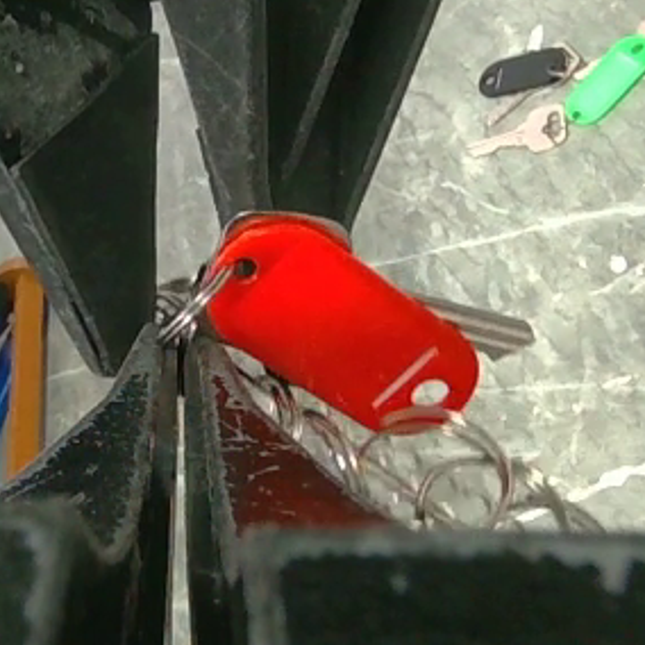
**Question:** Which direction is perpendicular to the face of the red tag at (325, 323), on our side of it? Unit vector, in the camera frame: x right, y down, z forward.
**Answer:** (0.17, 0.47, -0.87)

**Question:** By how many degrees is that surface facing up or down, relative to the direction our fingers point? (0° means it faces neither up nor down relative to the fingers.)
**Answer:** Up by 27 degrees

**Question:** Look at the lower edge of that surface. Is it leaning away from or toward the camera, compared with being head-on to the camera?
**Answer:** Away

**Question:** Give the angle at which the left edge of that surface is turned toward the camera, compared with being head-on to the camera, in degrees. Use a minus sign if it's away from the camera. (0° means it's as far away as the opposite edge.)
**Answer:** 11

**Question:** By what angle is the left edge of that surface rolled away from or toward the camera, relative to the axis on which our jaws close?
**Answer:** Toward by 4 degrees

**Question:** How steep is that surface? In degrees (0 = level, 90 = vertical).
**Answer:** 69 degrees

